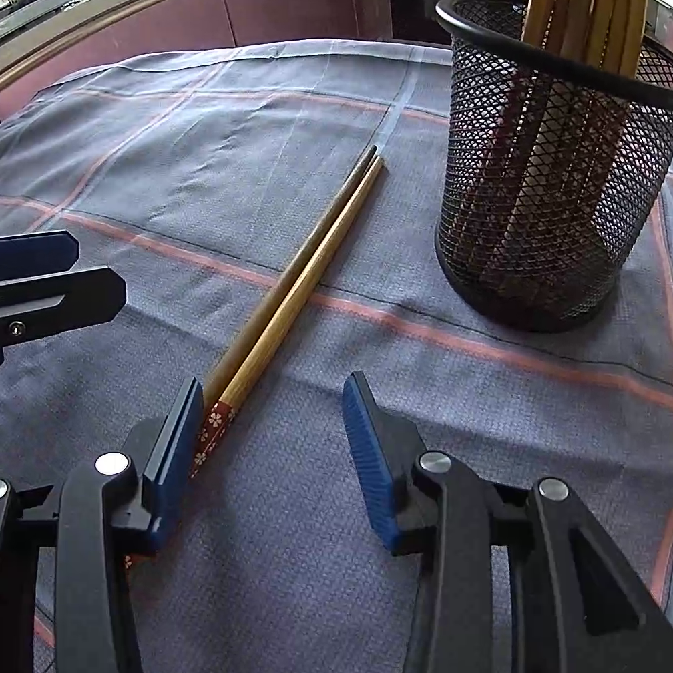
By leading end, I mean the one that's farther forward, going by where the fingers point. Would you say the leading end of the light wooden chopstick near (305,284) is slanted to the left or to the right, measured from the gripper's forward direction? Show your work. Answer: Ends: upper (383,157); lower (225,410)
Axis, lower to upper (right, down, forward): [0.41, -0.78, 0.48]
Fingers: [-0.15, -0.37, 0.91]
Result: right
